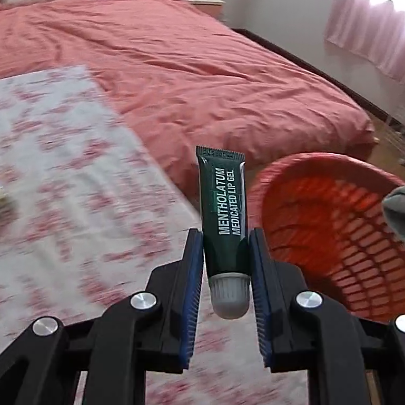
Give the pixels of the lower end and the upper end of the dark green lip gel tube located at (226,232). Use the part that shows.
(234,319) and (219,144)

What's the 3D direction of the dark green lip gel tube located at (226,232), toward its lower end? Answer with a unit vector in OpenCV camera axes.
x=0.04, y=0.91, z=-0.42

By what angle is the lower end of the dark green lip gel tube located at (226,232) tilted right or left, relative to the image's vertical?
5° right

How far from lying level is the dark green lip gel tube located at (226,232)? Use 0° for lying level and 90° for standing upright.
19°

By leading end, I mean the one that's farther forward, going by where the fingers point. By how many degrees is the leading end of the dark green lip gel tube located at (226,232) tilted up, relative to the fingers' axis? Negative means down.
42

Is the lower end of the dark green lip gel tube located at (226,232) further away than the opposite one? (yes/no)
no

